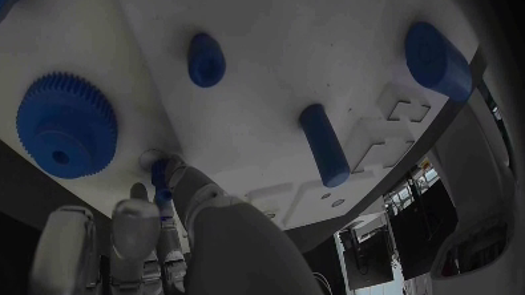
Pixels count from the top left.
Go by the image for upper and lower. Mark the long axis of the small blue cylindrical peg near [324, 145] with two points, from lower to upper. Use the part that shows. [338, 185] and [308, 106]
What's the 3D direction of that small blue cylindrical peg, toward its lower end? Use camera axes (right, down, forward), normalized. [0.27, 0.80, -0.54]
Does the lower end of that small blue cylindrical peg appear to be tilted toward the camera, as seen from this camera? yes
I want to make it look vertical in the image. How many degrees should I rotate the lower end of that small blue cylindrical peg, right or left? turn it left by 21 degrees
